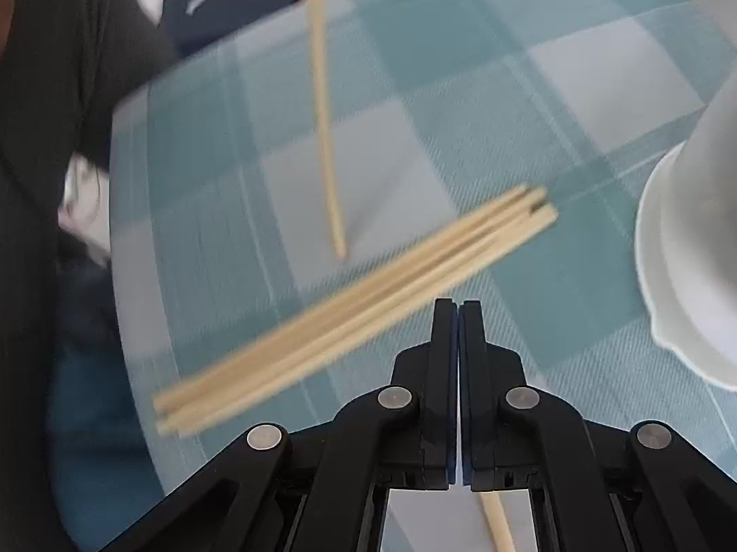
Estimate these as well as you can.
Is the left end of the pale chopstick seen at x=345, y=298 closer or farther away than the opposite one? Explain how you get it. Ends: left x=154, y=408; right x=538, y=181
Axis, right to left (right, down, forward): [-0.86, 0.51, 0.08]
Result: farther away
